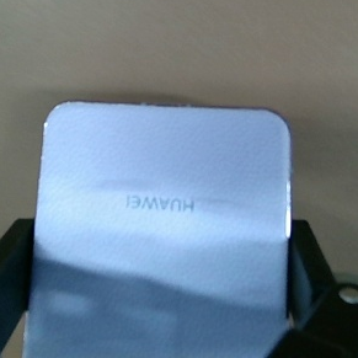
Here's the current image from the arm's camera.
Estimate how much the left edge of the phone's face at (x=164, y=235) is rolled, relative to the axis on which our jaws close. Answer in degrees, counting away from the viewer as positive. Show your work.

Normal (right, down, forward): (-0.08, 0.04, -1.00)
Line between the fingertips: (1.00, -0.01, -0.03)
Result: 3

